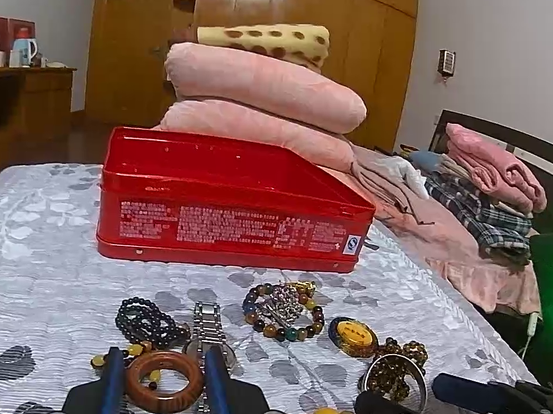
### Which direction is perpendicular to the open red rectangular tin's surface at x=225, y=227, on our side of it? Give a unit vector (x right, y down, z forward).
[0.37, 0.37, -0.85]

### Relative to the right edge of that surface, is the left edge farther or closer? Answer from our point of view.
Closer

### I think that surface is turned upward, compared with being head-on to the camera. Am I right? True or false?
False

